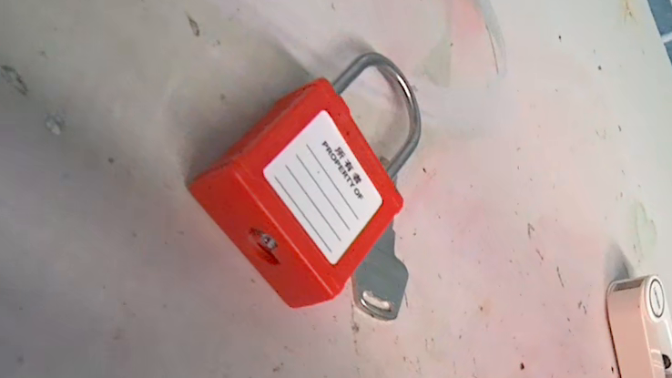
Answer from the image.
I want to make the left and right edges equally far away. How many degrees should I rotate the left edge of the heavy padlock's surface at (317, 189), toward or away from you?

turn it 39° away from me

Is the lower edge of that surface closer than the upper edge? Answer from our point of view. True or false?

true

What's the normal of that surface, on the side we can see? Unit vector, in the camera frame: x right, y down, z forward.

[0.63, -0.25, -0.73]

